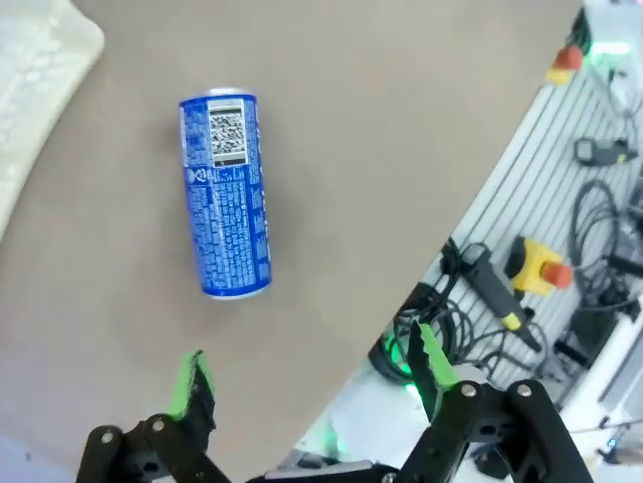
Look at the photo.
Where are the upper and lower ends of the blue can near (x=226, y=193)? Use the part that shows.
(x=219, y=88) and (x=238, y=298)
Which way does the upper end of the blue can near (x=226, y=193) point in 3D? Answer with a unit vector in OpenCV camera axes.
[-0.04, -0.96, -0.28]
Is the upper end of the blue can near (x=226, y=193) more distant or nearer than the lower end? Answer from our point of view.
nearer
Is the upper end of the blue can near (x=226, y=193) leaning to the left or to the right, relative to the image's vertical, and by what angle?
left by 5°
